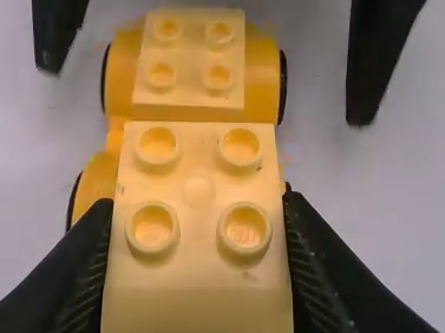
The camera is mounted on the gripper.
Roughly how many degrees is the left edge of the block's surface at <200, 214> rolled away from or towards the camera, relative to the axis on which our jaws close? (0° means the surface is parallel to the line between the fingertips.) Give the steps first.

Normal (right, down, forward): [0.05, -0.54, -0.84]
Line between the fingertips: [1.00, -0.01, 0.04]
Result: 1 degree towards the camera

